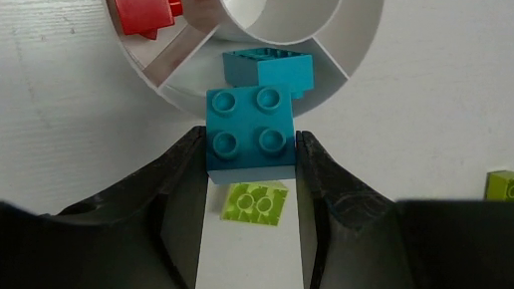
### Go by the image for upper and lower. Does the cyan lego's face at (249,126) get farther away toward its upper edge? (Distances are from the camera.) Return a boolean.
True

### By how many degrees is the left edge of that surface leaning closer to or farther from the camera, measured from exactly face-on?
Farther by 7°.

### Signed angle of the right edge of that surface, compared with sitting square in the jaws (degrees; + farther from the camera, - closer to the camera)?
-3

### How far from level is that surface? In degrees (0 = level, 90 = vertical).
42°.

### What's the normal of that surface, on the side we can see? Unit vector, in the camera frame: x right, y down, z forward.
(-0.09, -0.28, -0.95)

